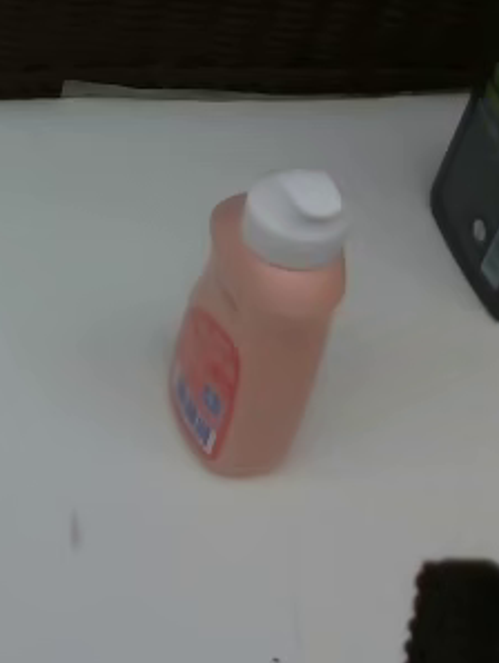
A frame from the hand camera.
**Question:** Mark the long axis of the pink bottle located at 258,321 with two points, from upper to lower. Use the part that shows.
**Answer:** 294,167 and 223,474

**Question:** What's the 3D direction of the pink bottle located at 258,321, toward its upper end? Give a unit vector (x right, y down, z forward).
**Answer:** (0.16, -0.72, -0.68)

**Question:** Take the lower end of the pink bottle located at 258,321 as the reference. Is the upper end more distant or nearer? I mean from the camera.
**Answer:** Nearer

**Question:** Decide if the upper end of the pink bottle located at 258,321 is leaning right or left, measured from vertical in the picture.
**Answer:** Right

